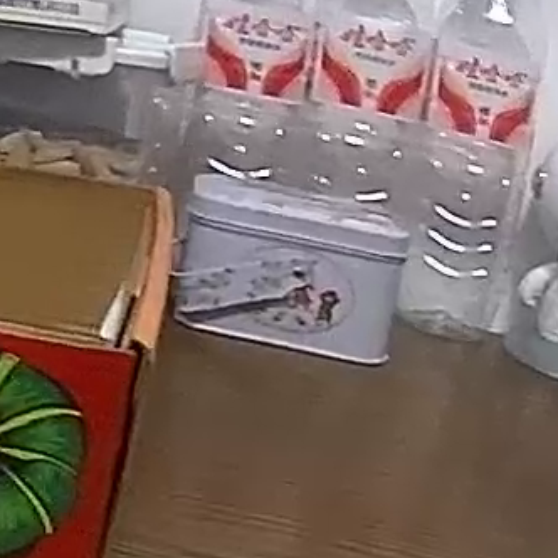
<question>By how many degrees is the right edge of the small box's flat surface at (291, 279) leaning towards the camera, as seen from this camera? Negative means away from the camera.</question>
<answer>-5</answer>
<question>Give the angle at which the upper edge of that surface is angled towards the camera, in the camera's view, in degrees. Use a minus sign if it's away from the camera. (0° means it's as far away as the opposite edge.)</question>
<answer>10</answer>
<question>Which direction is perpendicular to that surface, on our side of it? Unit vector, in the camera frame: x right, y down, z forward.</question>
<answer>x=0.07, y=0.18, z=-0.98</answer>
